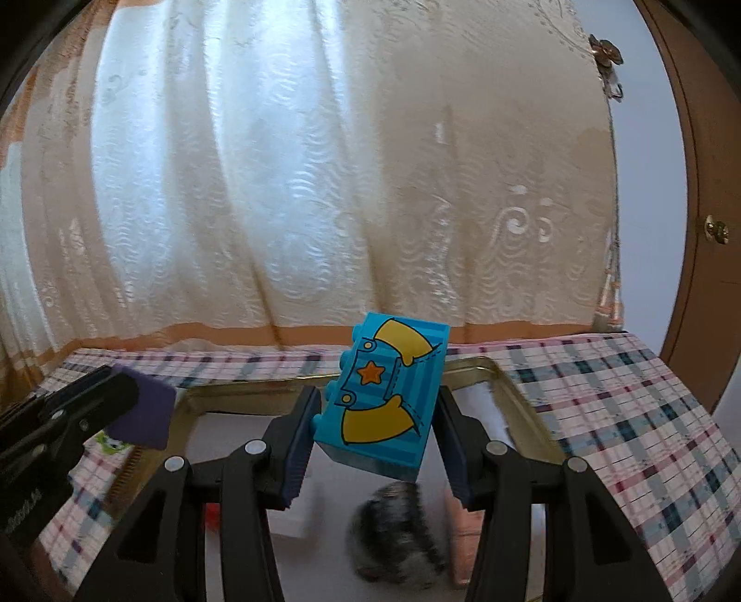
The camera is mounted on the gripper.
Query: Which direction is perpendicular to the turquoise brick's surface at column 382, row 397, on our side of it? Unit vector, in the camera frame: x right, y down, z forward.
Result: [-0.09, -0.72, -0.69]
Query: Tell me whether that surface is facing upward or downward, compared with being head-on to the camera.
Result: up
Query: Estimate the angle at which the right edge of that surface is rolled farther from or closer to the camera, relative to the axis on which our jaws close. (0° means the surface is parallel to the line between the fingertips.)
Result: 5 degrees closer
